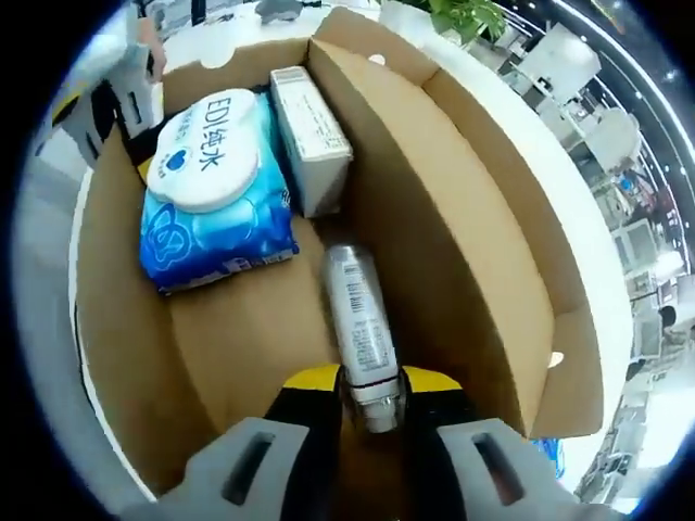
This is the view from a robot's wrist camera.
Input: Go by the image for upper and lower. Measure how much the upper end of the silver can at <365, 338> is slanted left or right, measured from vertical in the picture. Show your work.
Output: Ends: upper <346, 242>; lower <385, 432>
Result: 12 deg left
